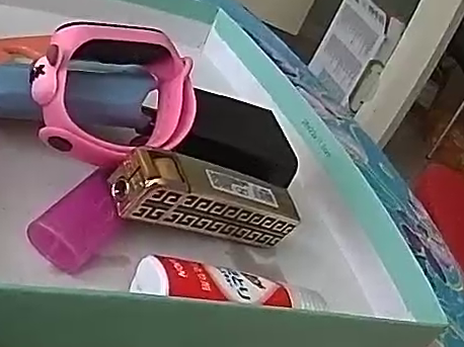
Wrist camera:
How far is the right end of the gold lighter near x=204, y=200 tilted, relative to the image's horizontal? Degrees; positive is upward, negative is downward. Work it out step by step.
Ends: right x=299, y=226; left x=107, y=178
Result: -14
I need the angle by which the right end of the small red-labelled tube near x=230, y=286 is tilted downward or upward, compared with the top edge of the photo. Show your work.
Ends: right x=326, y=304; left x=132, y=270
Result: downward by 10 degrees
